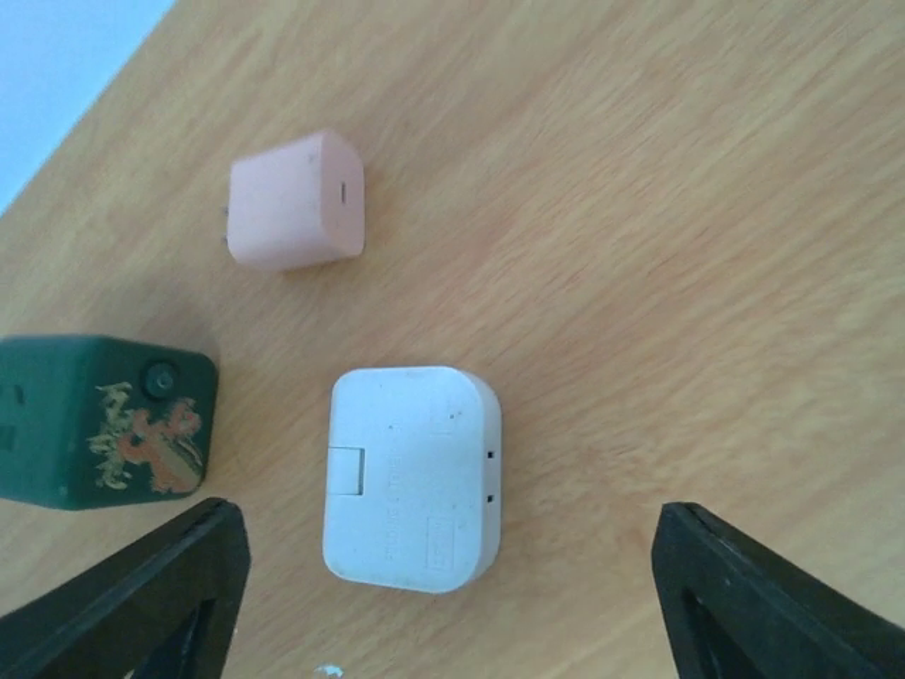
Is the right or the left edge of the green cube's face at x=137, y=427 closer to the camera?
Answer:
The left edge.
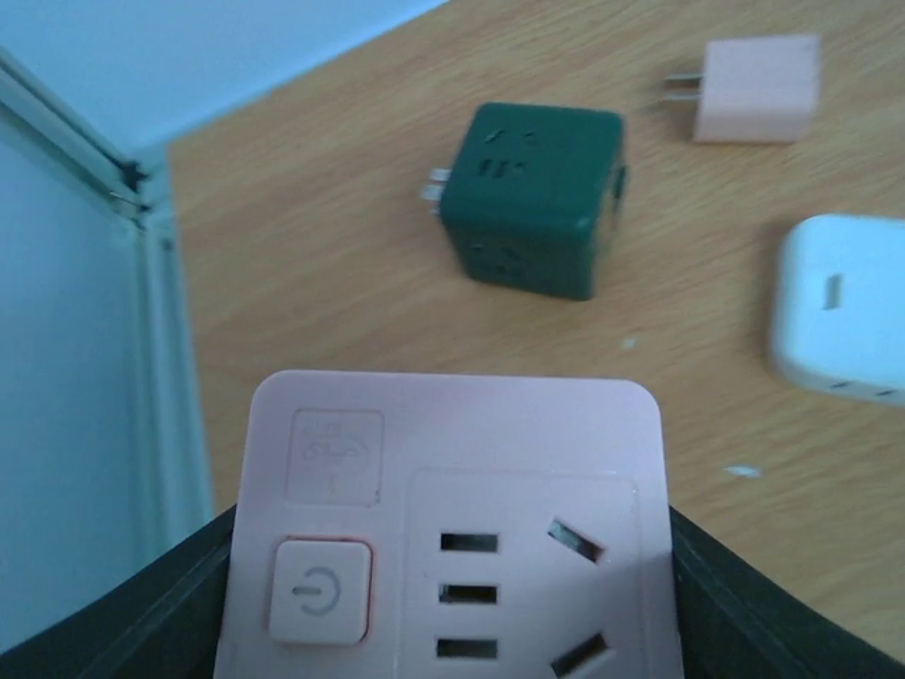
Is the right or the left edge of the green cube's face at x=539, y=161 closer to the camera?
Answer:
The right edge.
